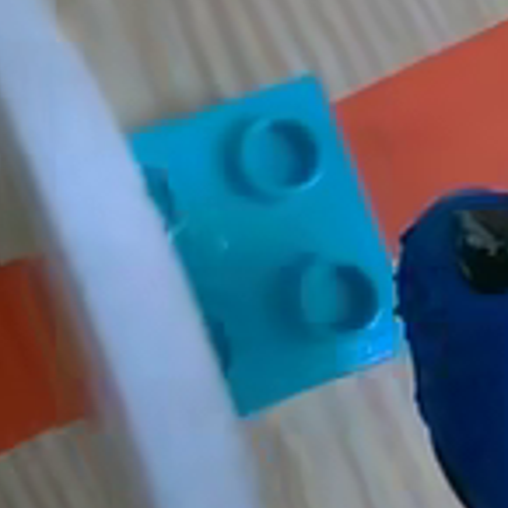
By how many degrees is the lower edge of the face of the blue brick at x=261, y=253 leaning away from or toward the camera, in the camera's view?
Toward by 4 degrees.
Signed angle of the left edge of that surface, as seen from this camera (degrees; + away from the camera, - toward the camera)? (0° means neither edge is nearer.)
-6
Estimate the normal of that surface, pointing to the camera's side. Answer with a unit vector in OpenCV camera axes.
[0.10, -0.07, -0.99]
